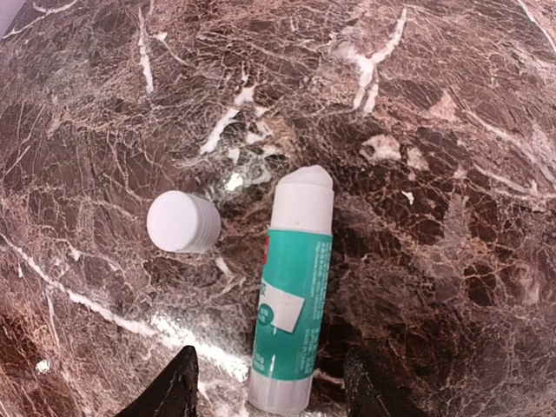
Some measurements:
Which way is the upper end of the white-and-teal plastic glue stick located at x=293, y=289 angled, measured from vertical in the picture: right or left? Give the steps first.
Ends: upper x=311, y=165; lower x=271, y=413
Result: Right
